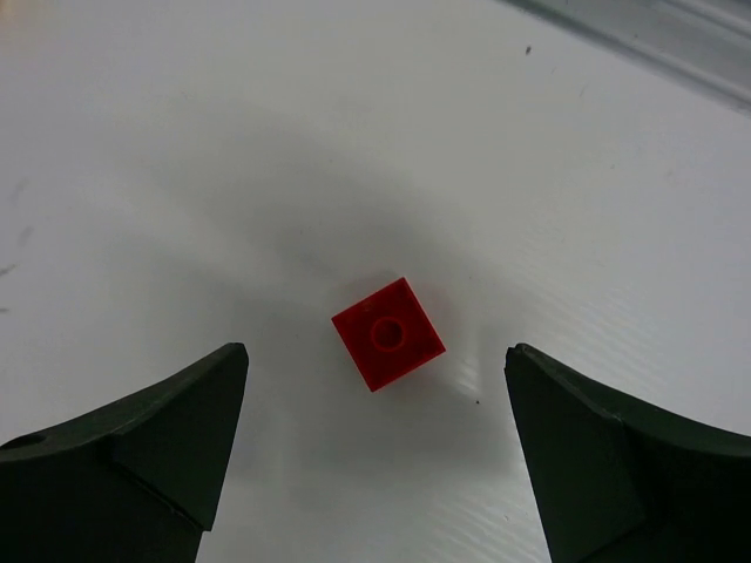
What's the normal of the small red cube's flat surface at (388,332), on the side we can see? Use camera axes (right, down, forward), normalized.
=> (-0.04, -0.15, -0.99)
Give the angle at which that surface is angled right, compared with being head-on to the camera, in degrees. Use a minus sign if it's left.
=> -1
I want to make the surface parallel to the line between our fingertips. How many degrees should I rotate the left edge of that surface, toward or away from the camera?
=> turn it toward the camera by 2°
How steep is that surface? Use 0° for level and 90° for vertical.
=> 4°
